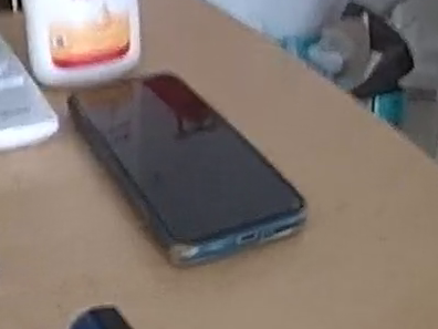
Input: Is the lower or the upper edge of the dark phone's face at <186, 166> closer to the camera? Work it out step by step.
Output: Normal (right, down, forward): [0.06, -0.84, -0.53]
Result: Lower
